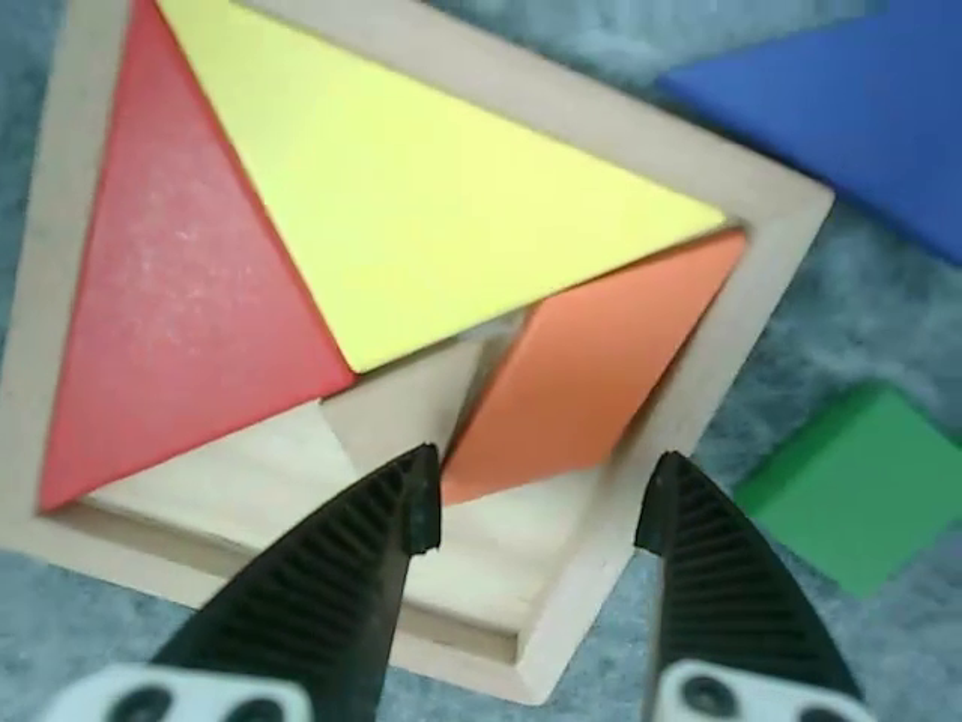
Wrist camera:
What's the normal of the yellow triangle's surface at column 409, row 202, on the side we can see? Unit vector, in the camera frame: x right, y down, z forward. (0.01, 0.36, -0.93)
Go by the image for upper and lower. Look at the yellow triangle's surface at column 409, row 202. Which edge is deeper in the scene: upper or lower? the lower edge
